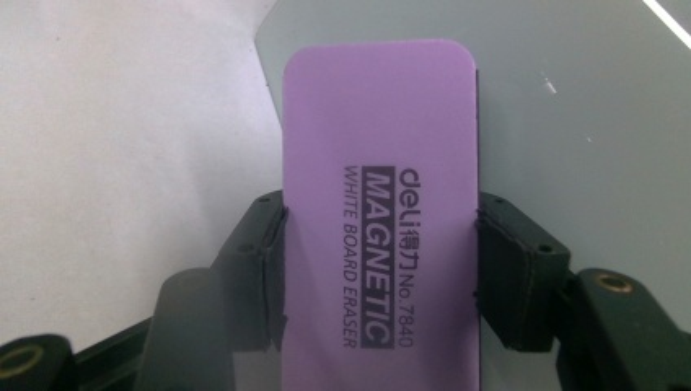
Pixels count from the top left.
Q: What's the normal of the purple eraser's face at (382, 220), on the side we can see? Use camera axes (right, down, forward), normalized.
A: [-0.12, -0.09, -0.99]
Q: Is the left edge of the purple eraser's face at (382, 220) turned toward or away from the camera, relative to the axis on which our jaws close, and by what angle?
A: away from the camera by 7°
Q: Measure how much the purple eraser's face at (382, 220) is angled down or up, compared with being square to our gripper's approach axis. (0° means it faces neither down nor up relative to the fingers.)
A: up by 23°
